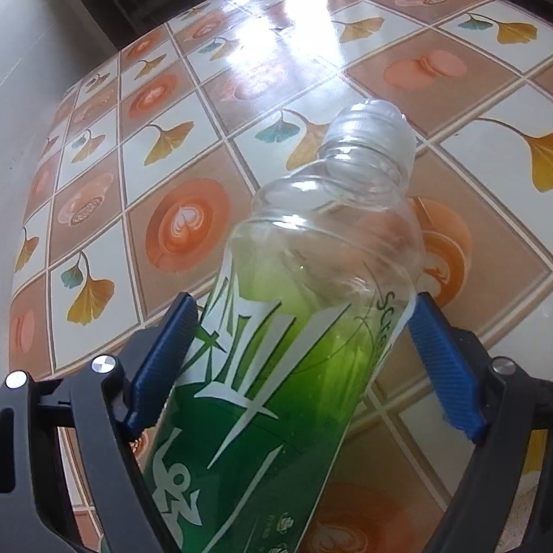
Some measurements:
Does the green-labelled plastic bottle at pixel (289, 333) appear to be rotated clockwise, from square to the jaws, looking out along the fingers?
Yep.
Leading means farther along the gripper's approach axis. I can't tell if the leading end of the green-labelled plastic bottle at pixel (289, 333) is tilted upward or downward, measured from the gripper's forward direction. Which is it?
Up.
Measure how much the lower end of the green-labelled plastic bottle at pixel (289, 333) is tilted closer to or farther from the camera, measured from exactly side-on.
Closer by 16 degrees.
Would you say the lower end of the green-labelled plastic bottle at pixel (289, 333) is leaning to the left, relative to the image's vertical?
Yep.
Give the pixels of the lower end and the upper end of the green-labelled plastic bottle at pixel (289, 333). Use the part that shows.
(179, 551) and (387, 101)
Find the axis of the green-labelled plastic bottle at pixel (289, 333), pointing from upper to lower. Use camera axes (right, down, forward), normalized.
x=-0.42, y=0.86, z=-0.29
